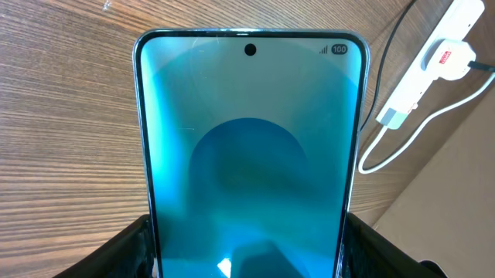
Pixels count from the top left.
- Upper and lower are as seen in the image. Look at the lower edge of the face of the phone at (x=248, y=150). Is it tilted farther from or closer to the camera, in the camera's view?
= farther from the camera
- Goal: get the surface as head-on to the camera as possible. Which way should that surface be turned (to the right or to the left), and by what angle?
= turn it to the left by 1°
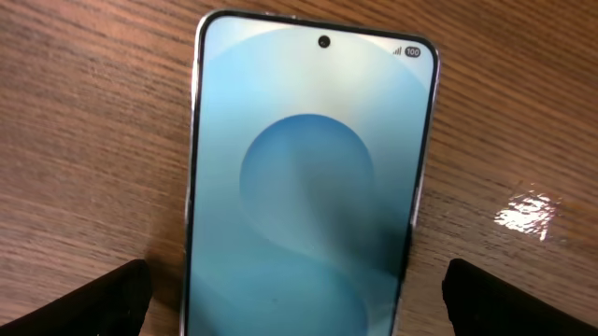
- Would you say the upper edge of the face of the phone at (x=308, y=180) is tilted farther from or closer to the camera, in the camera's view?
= closer to the camera
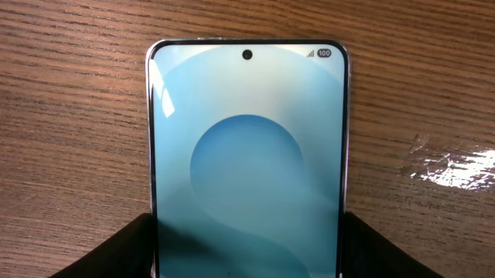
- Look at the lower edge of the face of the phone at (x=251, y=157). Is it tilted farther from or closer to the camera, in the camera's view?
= farther from the camera
